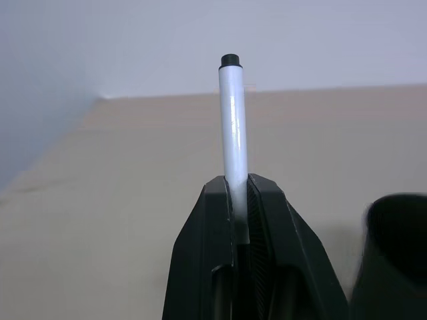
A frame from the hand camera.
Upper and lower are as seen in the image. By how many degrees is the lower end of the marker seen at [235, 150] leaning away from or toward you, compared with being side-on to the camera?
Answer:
17 degrees toward
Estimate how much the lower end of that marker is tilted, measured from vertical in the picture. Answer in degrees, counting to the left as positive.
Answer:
-5
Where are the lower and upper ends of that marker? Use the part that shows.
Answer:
[243, 244] and [227, 54]
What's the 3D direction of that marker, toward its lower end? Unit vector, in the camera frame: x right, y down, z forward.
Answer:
(0.06, 0.97, -0.23)
